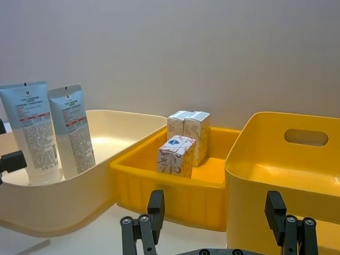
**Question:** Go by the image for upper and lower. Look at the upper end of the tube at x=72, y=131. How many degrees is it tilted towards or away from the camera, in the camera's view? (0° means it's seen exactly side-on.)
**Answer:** 7 deg towards the camera.

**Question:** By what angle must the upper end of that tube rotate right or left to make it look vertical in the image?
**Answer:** Turn it 9 deg right.

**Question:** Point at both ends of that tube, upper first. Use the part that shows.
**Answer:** x=65, y=84 and x=80, y=176

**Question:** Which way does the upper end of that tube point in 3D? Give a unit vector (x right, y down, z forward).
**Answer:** (-0.06, -0.99, -0.14)

